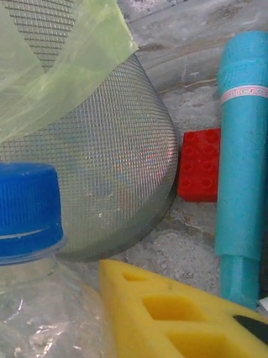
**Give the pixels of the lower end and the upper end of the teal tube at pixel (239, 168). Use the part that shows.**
(237, 305) and (241, 32)

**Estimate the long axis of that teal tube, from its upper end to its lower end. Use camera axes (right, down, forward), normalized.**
(-0.12, 0.93, -0.33)

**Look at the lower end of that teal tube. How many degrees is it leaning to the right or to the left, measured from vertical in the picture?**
Left by 1 degree

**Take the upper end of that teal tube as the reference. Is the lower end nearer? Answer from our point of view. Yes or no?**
Yes

